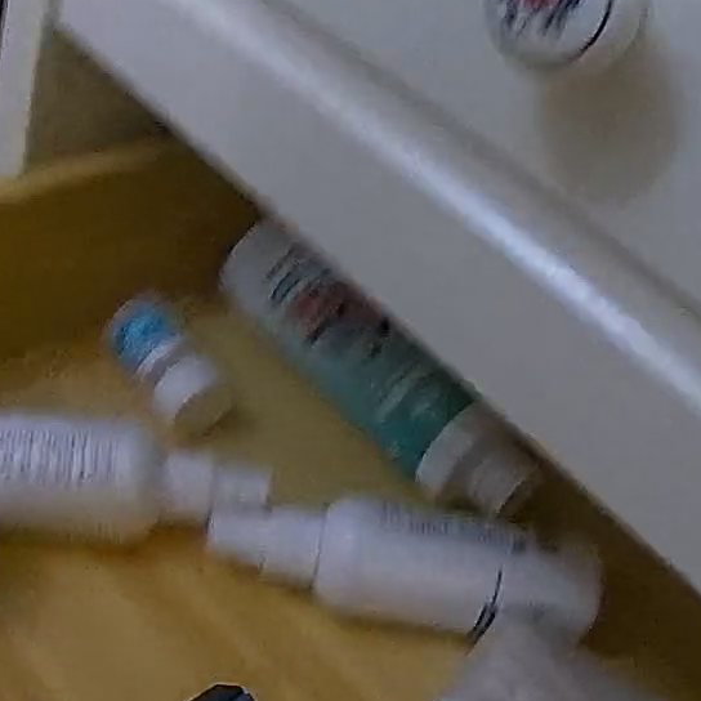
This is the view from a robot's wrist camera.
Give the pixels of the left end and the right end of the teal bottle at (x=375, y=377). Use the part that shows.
(x=234, y=247) and (x=518, y=507)
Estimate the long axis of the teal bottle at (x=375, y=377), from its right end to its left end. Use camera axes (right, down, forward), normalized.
[-0.67, -0.61, 0.43]
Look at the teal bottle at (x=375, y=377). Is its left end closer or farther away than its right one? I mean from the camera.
Farther away
